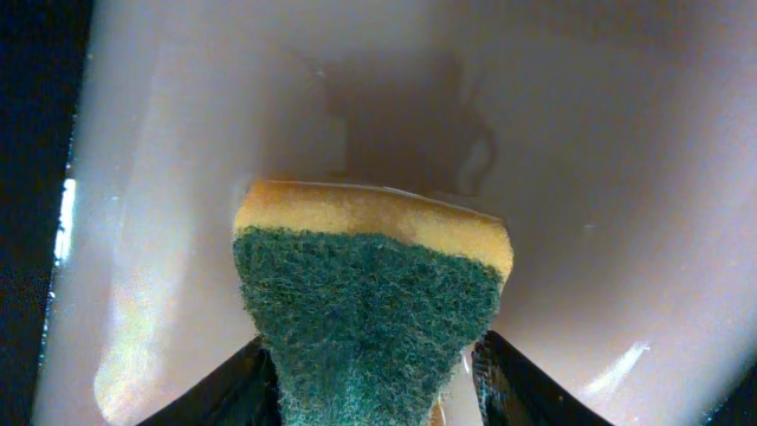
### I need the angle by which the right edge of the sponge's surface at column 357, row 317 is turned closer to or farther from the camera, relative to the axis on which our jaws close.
Closer to the camera by 2°

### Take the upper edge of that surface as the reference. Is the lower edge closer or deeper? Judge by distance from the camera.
Deeper

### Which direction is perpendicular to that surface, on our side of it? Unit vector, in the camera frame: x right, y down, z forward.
(-0.05, 0.40, -0.91)

